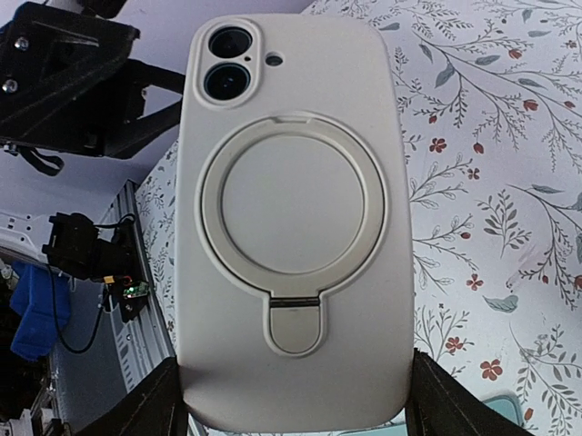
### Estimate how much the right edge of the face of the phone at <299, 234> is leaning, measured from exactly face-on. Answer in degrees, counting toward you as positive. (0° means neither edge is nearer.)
-2

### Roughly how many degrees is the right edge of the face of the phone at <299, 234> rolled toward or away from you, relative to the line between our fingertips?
away by 1°

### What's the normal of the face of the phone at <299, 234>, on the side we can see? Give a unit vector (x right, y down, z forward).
[0.01, -0.14, -0.99]

